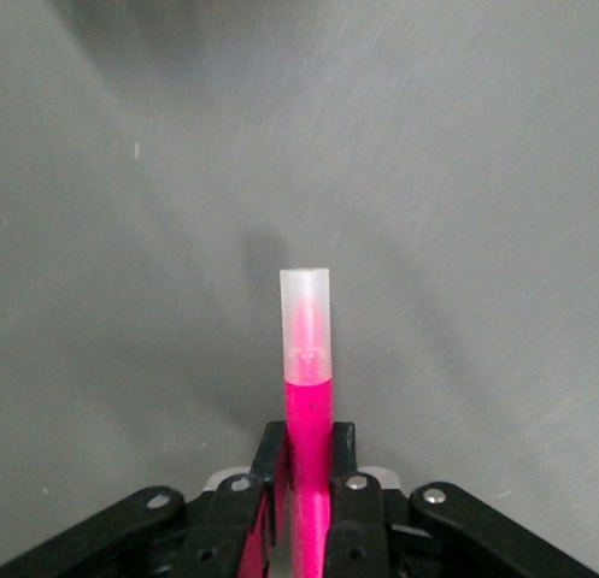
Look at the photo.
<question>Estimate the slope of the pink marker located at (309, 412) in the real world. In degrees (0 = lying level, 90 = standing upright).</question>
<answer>1°.</answer>
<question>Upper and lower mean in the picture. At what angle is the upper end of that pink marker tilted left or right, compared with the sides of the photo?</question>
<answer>Left by 1°.</answer>
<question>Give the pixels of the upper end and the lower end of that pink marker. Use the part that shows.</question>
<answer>(307, 269) and (311, 577)</answer>
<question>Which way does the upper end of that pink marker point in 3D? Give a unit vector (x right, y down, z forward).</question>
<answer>(-0.01, -1.00, -0.06)</answer>
